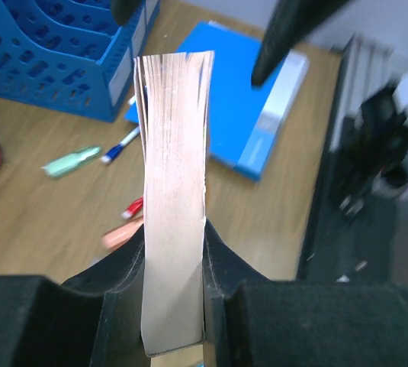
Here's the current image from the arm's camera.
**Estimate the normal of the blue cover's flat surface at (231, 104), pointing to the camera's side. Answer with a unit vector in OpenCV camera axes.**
x=0.14, y=-0.47, z=-0.87

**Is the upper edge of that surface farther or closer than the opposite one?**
farther

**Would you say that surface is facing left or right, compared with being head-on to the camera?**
right

